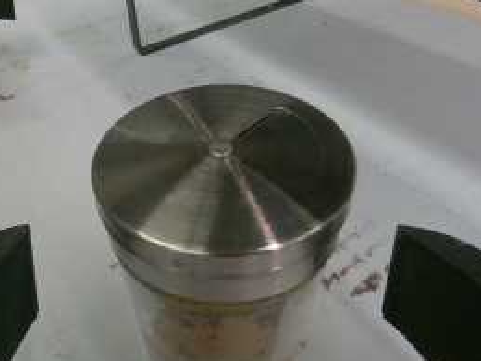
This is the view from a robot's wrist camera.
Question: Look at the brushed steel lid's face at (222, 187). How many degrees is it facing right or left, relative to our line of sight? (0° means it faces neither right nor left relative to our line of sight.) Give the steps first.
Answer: Normal (right, down, forward): x=0.03, y=-0.73, z=-0.68
Result: 0 deg.

